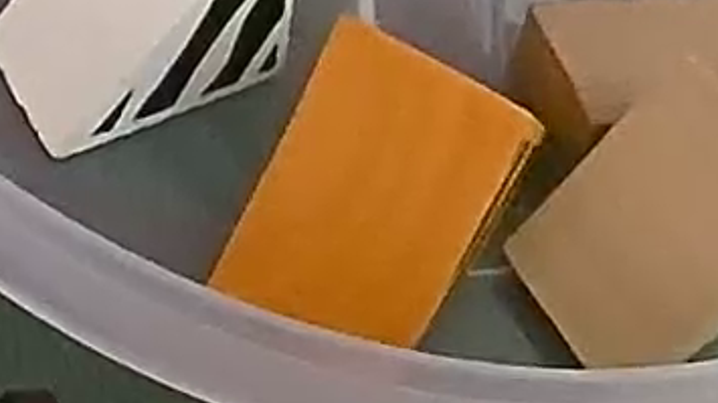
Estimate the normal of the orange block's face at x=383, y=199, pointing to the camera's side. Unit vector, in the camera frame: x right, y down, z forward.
(-0.12, 0.04, -0.99)
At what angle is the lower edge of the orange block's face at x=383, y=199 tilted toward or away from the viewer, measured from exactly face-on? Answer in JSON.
{"direction": "away", "degrees": 2}
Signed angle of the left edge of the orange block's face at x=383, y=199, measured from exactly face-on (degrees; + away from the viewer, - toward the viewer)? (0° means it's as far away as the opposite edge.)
6
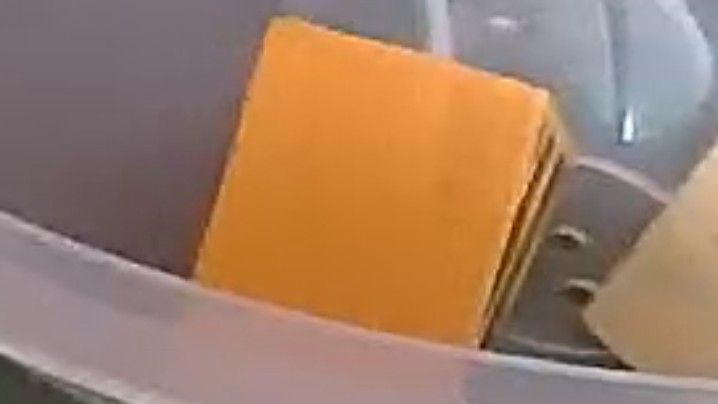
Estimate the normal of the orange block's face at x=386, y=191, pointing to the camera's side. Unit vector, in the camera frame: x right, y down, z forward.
(-0.18, -0.15, -0.97)
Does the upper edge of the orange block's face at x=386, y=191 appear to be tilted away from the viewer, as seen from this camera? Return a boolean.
true
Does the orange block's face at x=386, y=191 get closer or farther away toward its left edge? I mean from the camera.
farther away
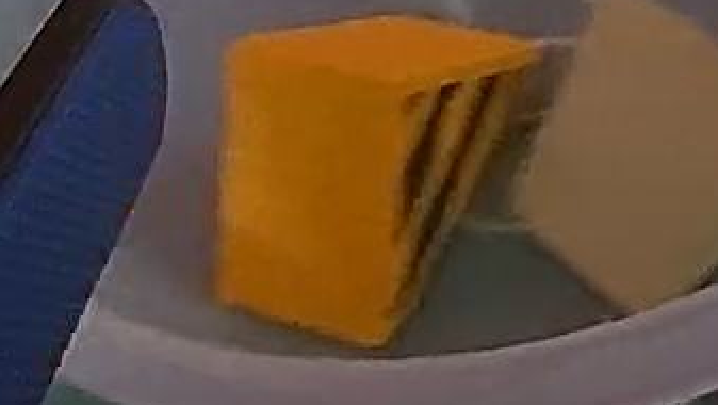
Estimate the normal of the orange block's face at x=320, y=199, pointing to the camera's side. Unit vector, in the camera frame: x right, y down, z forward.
(-0.57, 0.22, -0.79)
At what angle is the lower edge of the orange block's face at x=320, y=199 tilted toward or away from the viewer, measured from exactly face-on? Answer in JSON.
{"direction": "away", "degrees": 15}
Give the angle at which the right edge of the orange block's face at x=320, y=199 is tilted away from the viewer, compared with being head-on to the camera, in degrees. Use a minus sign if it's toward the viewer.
-38
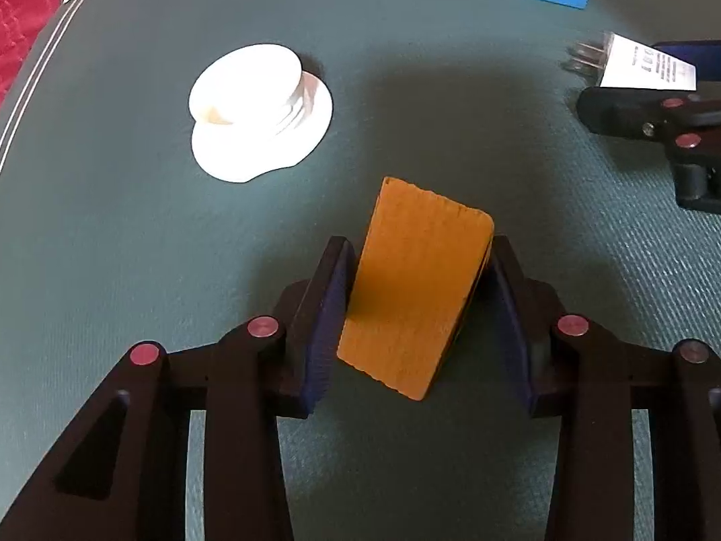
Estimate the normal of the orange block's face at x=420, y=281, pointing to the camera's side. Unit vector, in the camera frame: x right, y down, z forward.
(-0.43, 0.25, -0.87)
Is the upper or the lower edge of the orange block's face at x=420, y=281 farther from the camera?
the lower edge
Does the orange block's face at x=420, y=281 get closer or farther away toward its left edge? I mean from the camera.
farther away
